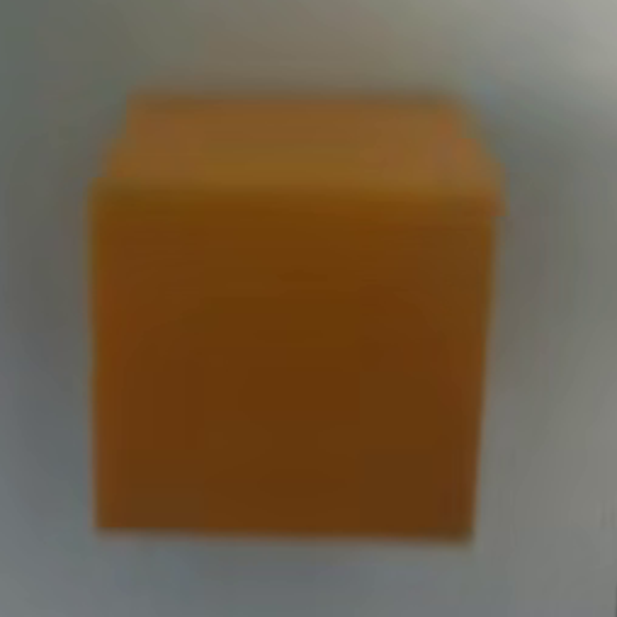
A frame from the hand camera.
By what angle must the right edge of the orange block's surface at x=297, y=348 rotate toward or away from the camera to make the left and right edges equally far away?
0°.
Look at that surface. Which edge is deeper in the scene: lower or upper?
Lower.
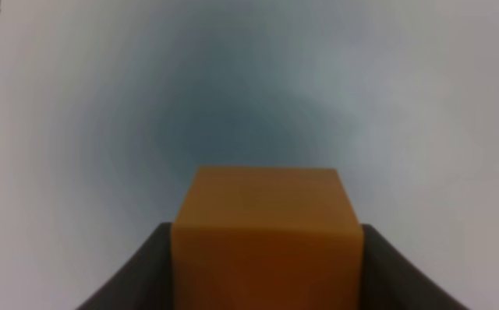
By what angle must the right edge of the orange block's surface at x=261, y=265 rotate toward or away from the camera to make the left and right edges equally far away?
Turn it 1° away from the camera.
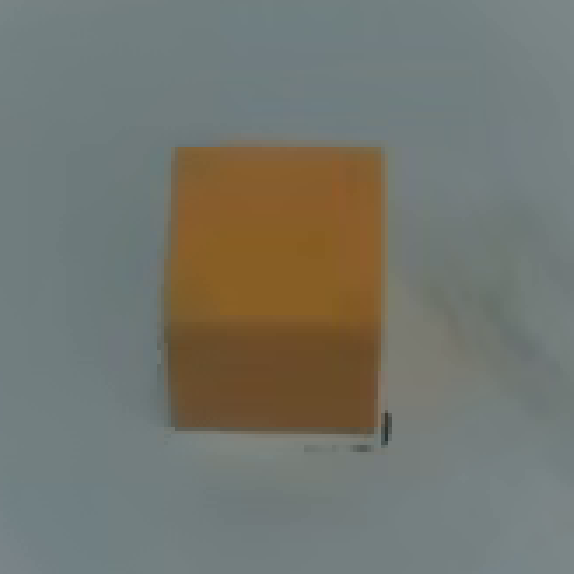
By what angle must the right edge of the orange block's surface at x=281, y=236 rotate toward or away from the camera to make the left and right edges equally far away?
Turn it 1° away from the camera.
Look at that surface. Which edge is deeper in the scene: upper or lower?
Upper.
